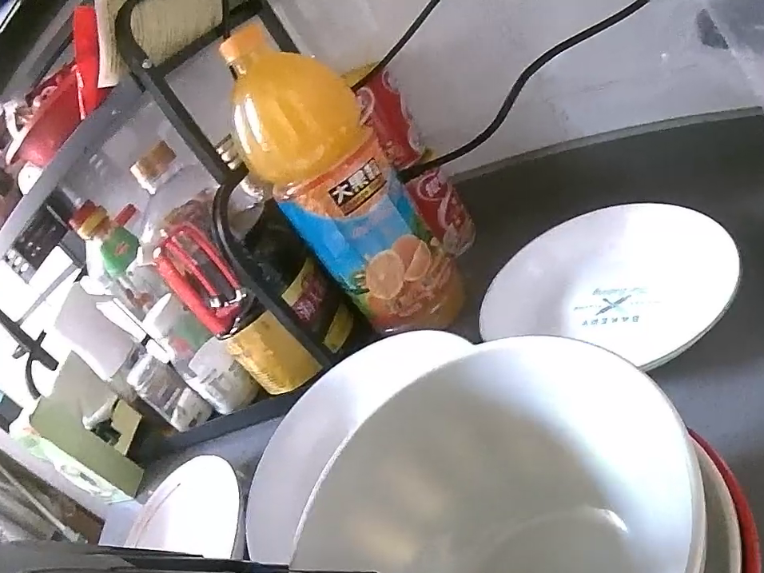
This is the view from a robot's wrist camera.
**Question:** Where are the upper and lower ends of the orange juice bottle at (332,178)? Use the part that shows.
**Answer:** (240,27) and (433,334)

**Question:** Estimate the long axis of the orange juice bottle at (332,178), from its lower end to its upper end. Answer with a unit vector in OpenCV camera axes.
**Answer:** x=-0.52, y=-0.75, z=-0.40

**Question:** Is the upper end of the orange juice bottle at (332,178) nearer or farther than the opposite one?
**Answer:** nearer

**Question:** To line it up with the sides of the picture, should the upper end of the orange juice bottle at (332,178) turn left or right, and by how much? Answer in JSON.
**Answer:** {"turn": "right", "degrees": 32}

